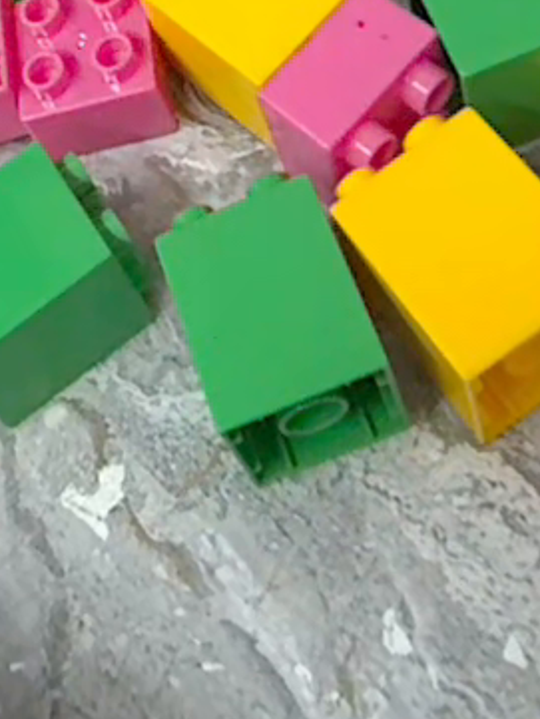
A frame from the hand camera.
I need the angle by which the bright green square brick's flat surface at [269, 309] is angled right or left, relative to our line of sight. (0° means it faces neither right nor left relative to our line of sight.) 13° left
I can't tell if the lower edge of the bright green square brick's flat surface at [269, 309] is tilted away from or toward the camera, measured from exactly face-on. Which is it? Toward the camera
